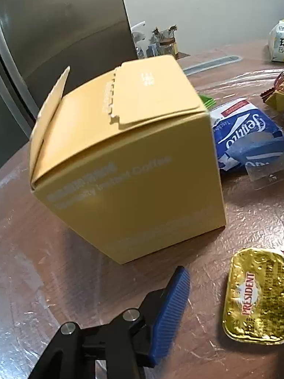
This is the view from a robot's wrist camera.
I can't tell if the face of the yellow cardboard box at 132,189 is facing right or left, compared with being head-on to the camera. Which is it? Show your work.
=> Normal (right, down, forward): [0.14, 0.73, -0.67]
Result: right
